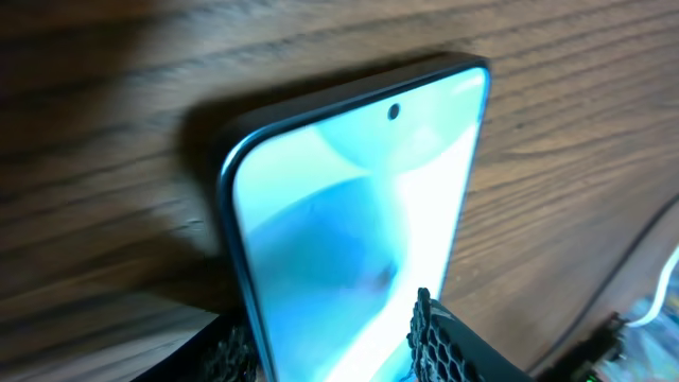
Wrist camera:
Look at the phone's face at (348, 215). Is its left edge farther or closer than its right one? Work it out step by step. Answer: Normal (right, down, forward): x=0.56, y=0.46, z=-0.70
Result: Closer.
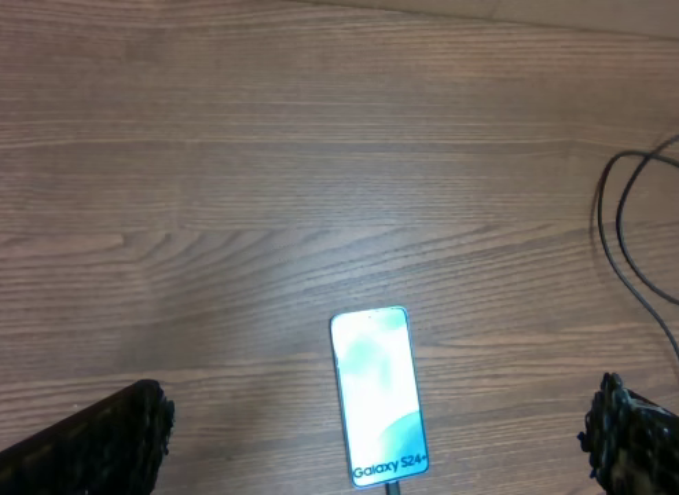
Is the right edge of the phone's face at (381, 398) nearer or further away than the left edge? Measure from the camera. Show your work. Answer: Normal (right, down, forward): x=0.12, y=-0.18, z=-0.98
Result: Further away.
